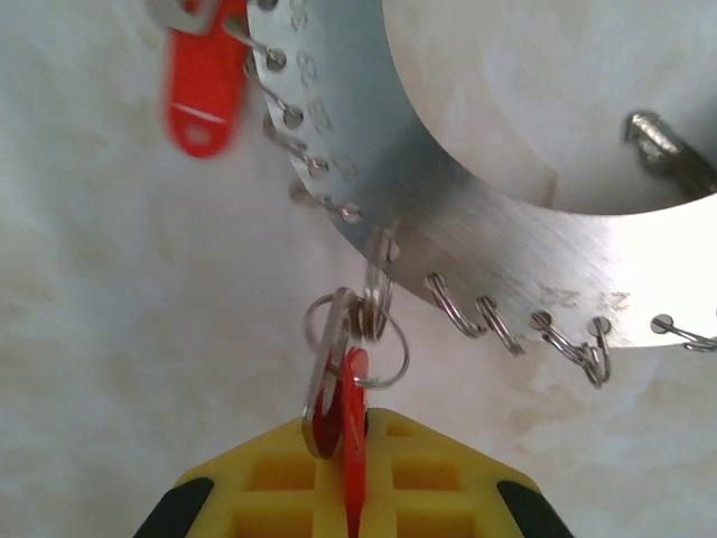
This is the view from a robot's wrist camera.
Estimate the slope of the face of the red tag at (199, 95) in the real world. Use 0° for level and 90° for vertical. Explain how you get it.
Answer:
Normal (right, down, forward): [-0.18, 0.40, -0.90]
Up: [-0.22, 0.36, -0.91]
Result: 3°
